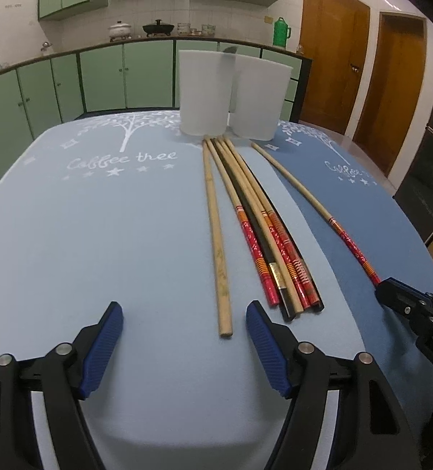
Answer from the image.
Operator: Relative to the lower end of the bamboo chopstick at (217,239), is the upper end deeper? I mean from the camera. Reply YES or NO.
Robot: YES
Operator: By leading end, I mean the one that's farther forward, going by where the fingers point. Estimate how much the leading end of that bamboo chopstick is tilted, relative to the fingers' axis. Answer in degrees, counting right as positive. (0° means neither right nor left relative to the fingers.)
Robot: 1
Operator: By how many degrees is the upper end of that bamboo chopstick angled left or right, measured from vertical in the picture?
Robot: 7° left.
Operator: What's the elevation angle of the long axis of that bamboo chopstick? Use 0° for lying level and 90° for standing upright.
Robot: 0°.
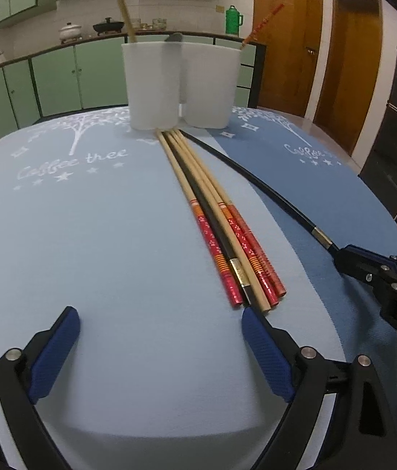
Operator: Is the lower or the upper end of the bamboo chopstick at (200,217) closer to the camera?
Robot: Lower.
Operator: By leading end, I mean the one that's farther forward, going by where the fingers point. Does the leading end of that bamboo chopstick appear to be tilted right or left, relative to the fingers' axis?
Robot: Left.
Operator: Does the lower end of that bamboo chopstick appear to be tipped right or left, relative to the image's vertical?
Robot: Right.
